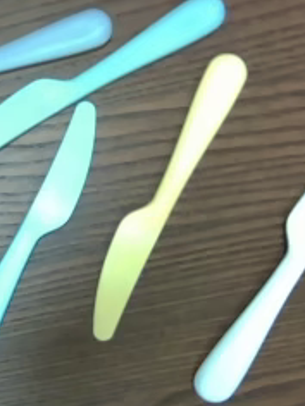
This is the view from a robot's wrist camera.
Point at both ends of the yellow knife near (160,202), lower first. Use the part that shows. (88,333) and (239,57)
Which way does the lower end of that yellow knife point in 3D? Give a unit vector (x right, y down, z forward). (-0.46, 0.88, -0.15)
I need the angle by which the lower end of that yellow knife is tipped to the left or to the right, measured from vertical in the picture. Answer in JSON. {"direction": "left", "degrees": 29}
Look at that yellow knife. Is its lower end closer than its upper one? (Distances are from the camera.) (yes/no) yes
